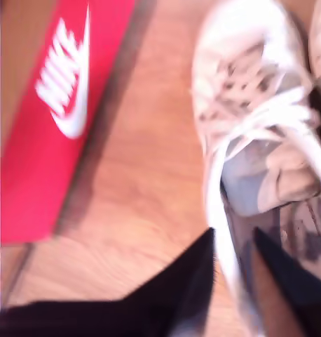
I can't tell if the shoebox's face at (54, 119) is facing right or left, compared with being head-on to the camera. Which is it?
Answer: Right
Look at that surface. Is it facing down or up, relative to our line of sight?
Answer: Down
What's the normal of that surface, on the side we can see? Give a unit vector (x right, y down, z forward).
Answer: x=0.81, y=0.34, z=-0.48
